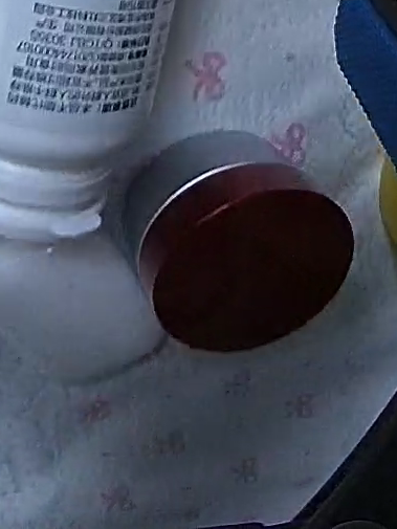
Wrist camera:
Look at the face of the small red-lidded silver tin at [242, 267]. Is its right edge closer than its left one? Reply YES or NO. NO
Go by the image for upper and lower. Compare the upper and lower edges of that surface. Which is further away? the lower edge
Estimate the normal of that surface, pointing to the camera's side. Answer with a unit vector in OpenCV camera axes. [0.26, 0.55, -0.80]
